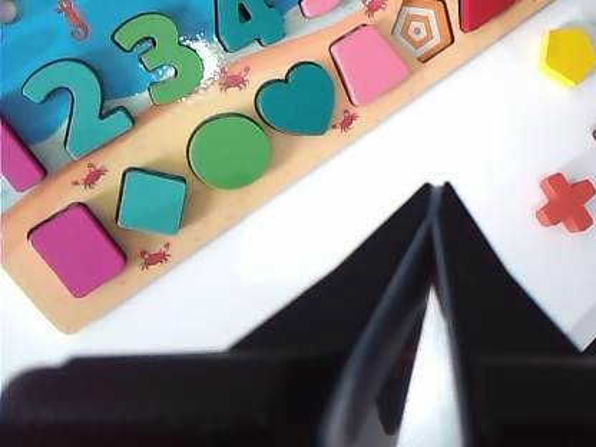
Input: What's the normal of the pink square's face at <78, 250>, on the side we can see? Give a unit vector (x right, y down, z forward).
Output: (0.19, 0.21, -0.96)
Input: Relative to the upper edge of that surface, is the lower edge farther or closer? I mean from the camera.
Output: Farther
